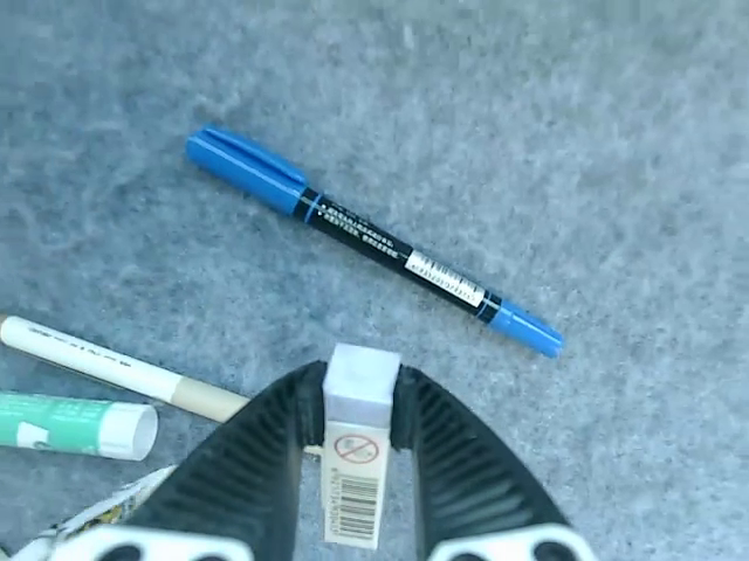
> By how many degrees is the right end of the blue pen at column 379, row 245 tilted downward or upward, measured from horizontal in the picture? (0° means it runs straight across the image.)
30 degrees down.
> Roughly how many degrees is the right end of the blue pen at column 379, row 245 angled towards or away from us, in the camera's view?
1 degree away.
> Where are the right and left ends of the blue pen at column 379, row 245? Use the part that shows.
column 561, row 348 and column 189, row 136
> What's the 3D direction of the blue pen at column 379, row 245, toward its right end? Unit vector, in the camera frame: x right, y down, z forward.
x=0.87, y=0.49, z=0.04
